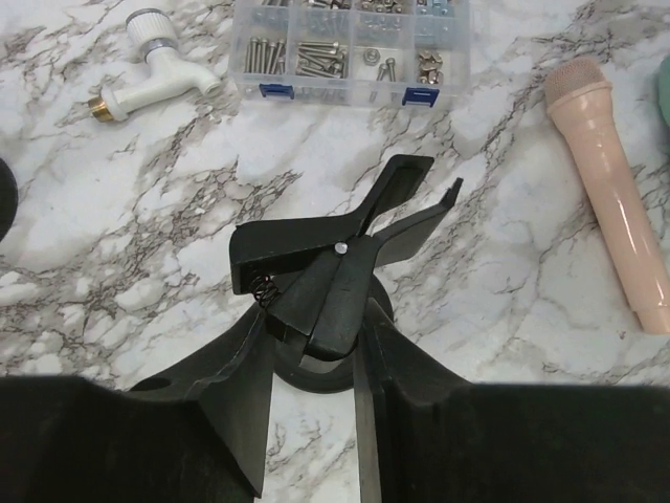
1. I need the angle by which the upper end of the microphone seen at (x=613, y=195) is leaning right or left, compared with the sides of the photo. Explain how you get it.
Ends: upper (x=564, y=63); lower (x=663, y=333)
Result: Left by 20°
